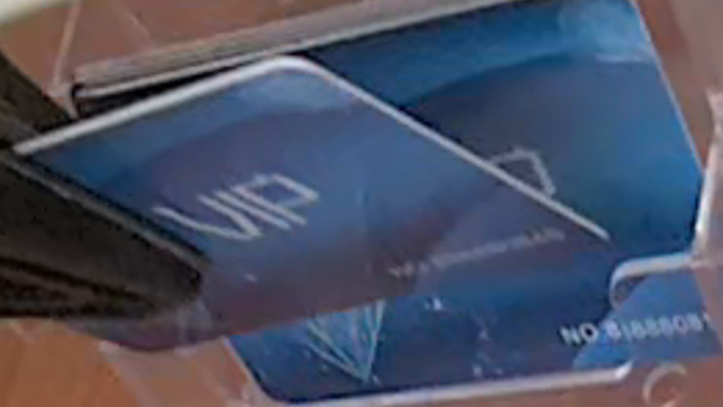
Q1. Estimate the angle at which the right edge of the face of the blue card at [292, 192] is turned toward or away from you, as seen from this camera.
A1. toward by 2°

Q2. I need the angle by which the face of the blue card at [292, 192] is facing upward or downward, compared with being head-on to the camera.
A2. down by 52°

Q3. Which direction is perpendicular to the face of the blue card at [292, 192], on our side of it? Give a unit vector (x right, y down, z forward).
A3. (-0.01, 0.79, -0.62)

